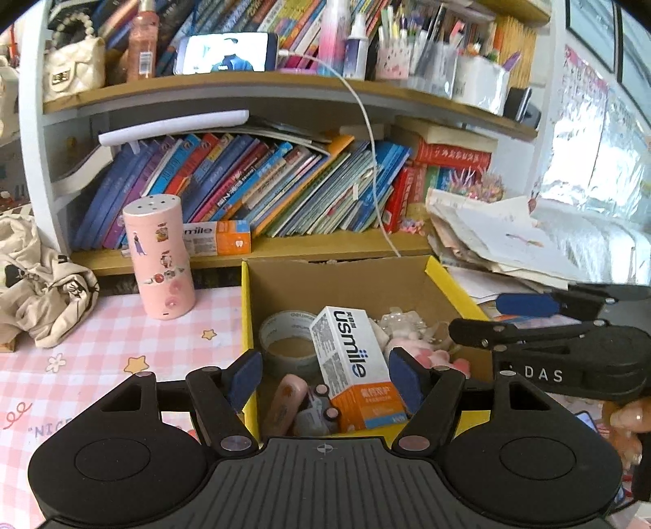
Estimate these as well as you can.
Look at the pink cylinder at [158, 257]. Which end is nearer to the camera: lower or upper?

Upper.

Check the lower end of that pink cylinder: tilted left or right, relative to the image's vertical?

Right.

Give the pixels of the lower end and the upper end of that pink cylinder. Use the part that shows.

[174, 318] and [146, 196]

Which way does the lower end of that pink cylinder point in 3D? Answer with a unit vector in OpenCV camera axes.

x=-0.06, y=0.87, z=0.49

